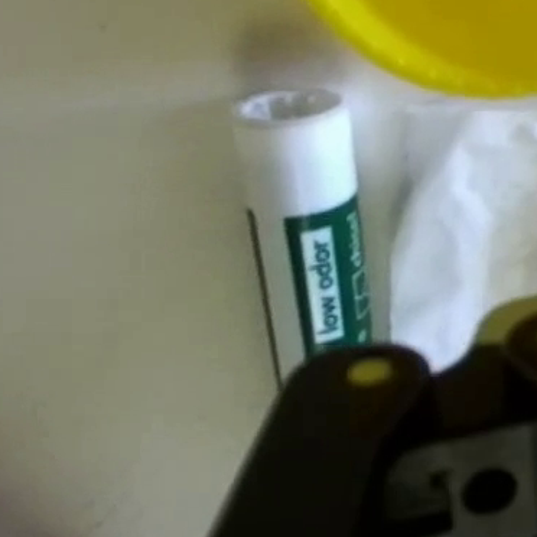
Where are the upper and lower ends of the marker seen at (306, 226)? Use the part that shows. (284, 90) and (328, 365)
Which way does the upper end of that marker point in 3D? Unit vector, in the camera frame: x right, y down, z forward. (-0.17, -0.88, -0.44)
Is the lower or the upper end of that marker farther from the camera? Lower.
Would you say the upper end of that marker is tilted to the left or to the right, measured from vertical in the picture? Left.
